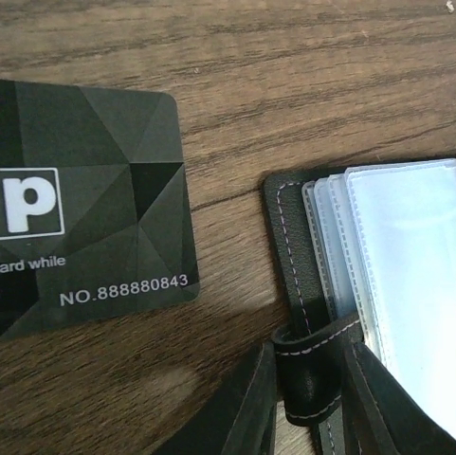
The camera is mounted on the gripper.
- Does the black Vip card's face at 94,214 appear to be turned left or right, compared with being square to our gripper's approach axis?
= right
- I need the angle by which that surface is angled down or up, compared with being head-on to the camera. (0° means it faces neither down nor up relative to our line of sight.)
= 9 degrees up
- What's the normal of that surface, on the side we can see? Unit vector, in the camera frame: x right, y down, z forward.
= [0.32, -0.12, -0.94]
